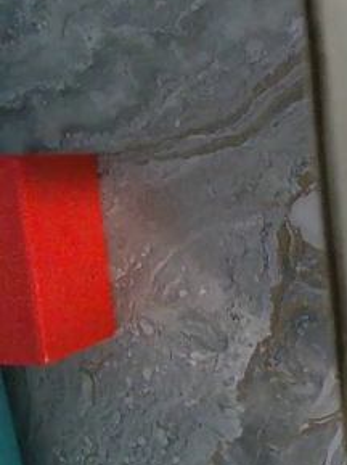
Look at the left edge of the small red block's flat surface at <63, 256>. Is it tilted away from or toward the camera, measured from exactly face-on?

Toward the camera.

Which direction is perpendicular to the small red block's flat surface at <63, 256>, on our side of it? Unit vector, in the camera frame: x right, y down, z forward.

x=0.84, y=-0.01, z=-0.54

